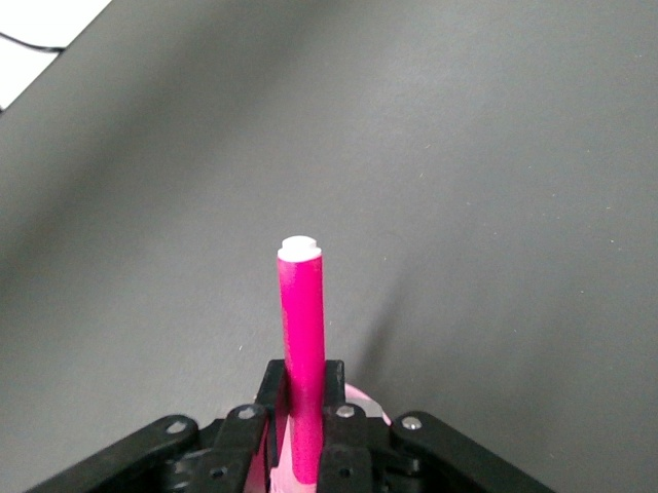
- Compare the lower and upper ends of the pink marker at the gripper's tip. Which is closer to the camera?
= The upper end.
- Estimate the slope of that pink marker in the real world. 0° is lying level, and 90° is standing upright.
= 37°.
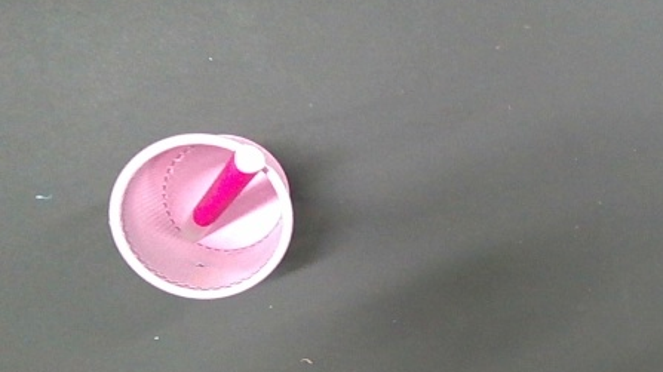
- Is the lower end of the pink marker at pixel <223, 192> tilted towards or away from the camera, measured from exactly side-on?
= Away.
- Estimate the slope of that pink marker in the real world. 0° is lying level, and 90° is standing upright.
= 45°.
